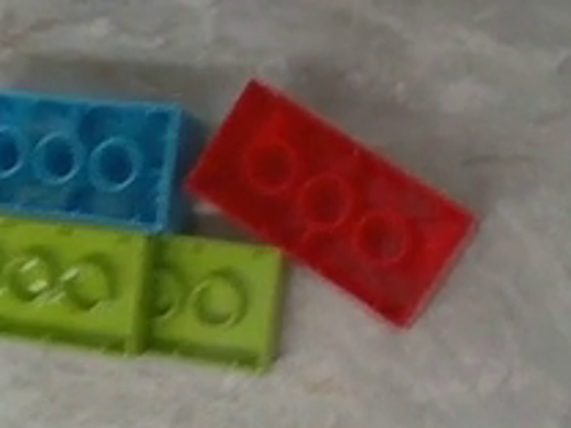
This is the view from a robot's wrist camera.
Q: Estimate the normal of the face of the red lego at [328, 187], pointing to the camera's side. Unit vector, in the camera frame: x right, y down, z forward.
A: x=-0.24, y=-0.06, z=-0.97
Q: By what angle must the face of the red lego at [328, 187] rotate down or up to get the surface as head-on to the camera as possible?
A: Turn it 5° down.
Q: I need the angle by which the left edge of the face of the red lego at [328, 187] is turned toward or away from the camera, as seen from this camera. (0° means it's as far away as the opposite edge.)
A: 11° away.
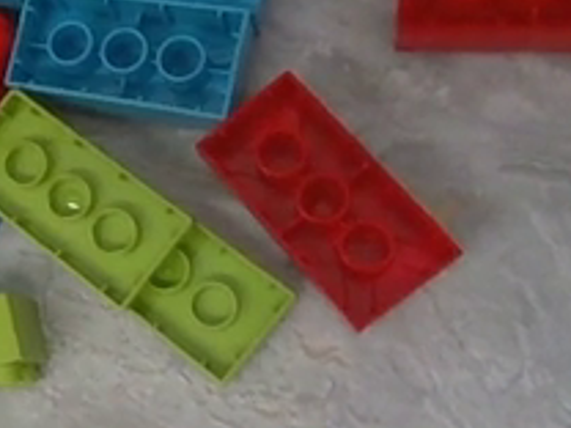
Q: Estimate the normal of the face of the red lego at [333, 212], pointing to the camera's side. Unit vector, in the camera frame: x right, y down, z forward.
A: x=-0.15, y=-0.10, z=-0.98
